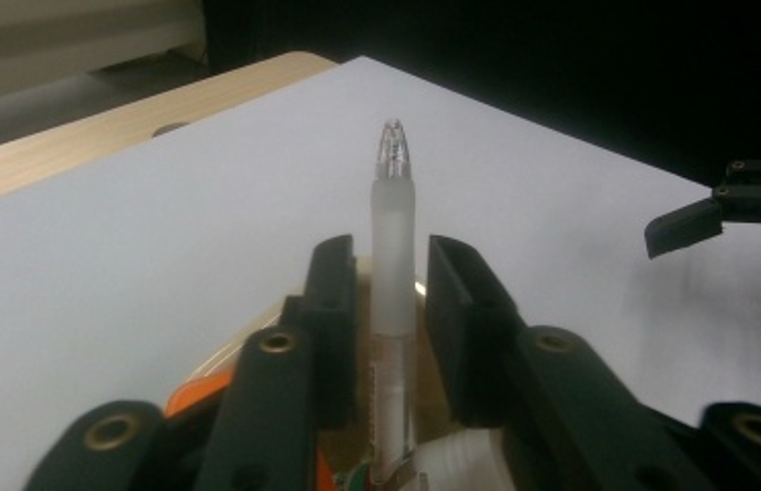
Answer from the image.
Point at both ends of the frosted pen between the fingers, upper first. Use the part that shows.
[396, 121] and [395, 489]
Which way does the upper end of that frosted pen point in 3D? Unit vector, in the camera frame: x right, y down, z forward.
(0.00, -0.99, 0.13)
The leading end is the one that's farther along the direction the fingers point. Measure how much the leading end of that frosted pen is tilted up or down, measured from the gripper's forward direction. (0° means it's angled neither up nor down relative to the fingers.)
65 degrees up.
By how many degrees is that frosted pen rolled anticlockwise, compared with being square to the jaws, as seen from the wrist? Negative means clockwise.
-1
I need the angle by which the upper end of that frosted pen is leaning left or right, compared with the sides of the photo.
0 degrees.
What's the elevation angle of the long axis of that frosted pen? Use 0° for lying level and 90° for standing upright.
39 degrees.
